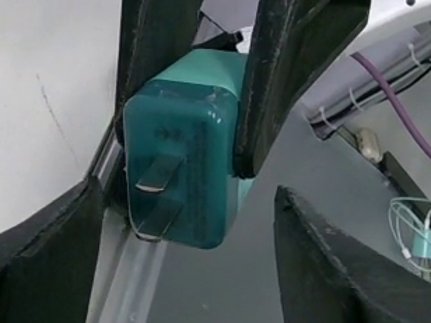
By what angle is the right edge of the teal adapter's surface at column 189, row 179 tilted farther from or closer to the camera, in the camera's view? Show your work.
Normal (right, down, forward): (-0.22, 0.37, -0.90)
Result: Closer by 17°.
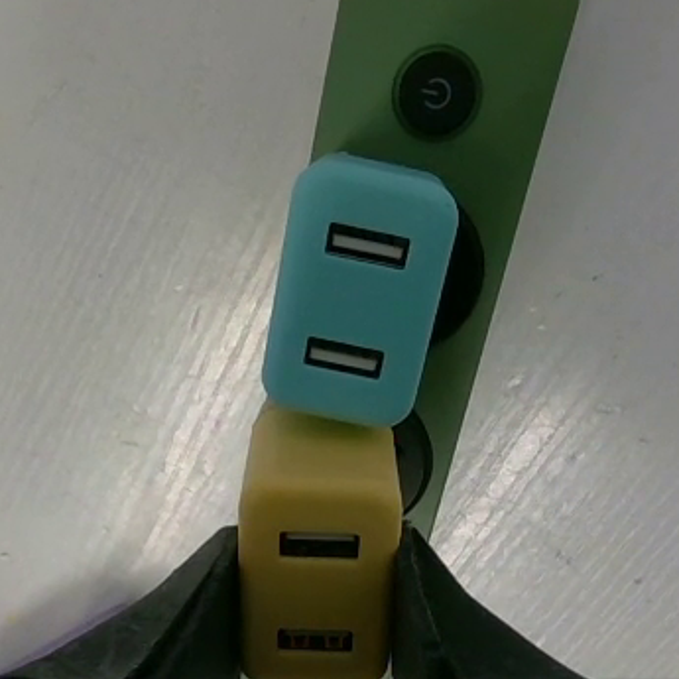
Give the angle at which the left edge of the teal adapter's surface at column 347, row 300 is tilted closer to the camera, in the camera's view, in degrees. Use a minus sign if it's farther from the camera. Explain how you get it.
Normal (right, down, forward): (-0.01, 0.19, -0.98)
Result: 0
